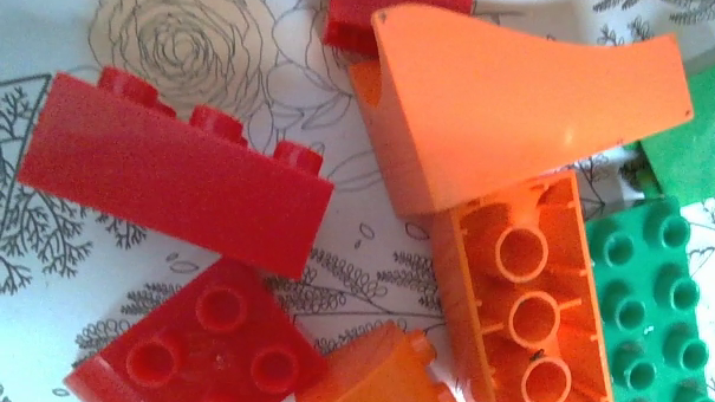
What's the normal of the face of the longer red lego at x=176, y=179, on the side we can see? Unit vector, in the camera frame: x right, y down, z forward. [0.16, -0.06, -0.99]
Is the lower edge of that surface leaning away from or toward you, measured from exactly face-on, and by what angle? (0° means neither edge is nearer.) Toward by 5 deg
